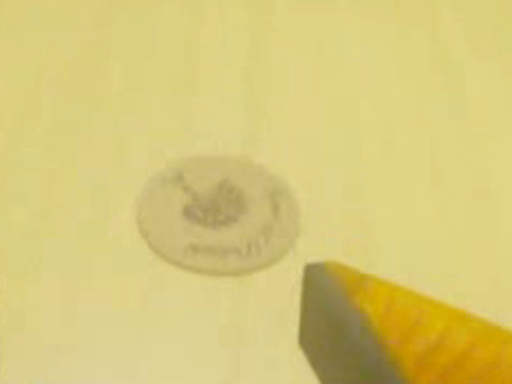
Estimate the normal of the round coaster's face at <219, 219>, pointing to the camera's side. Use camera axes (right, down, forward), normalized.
[0.16, -0.60, -0.79]
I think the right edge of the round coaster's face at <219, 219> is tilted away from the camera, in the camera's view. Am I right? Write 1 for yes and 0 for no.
1
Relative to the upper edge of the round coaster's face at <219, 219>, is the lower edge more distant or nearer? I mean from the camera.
nearer
